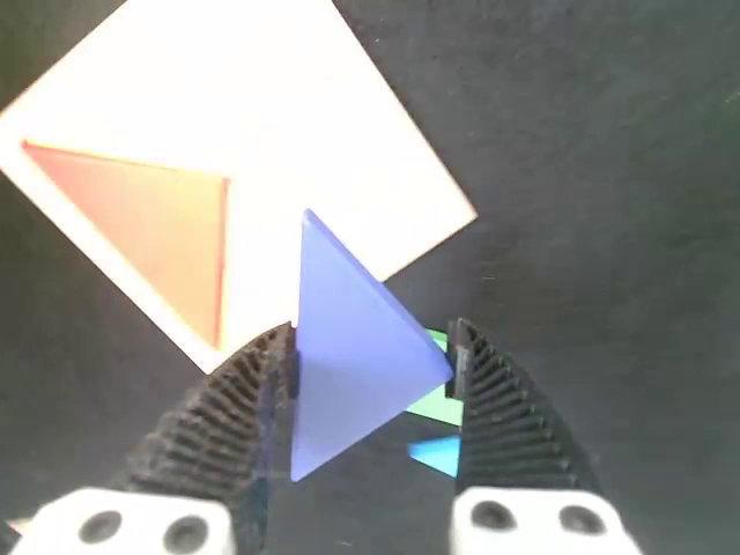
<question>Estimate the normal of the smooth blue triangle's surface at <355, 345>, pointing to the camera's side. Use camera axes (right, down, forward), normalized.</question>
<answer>x=-0.09, y=0.31, z=-0.95</answer>
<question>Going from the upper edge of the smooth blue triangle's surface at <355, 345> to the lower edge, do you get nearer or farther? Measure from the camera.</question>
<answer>Farther.</answer>
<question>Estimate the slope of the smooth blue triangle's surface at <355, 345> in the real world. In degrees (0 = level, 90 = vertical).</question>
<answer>10 degrees.</answer>
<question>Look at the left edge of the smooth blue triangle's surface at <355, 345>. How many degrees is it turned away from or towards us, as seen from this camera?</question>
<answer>Away from us by 7 degrees.</answer>
